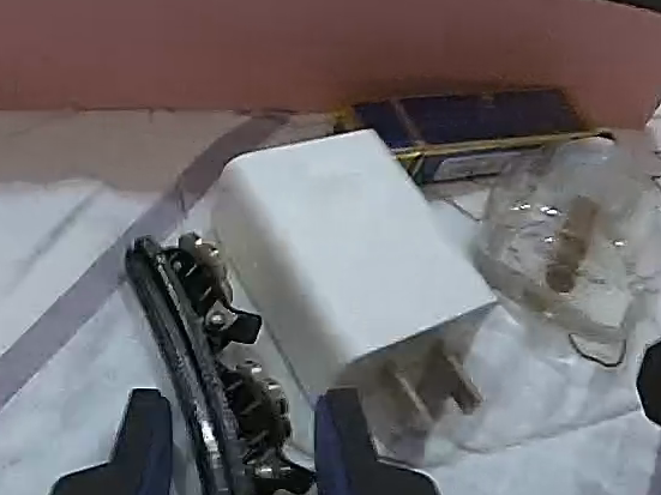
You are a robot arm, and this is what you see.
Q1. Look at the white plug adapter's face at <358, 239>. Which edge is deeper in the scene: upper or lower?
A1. Upper.

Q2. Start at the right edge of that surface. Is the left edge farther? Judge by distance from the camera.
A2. No.

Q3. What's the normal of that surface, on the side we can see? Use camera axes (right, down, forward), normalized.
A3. x=0.29, y=-0.59, z=-0.75

